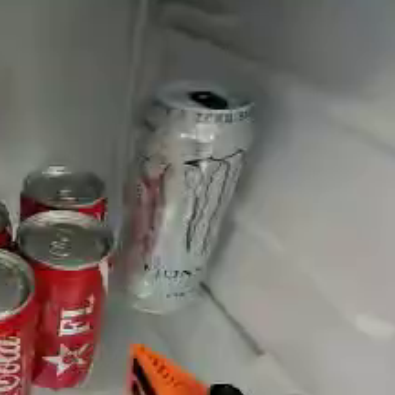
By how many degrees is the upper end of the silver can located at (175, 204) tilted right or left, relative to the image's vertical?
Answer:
right by 14°
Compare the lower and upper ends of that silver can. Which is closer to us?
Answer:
upper
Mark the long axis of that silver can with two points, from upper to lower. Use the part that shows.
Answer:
(204, 84) and (149, 311)
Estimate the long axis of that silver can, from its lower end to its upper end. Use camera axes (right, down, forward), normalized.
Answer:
[0.19, -0.88, -0.43]
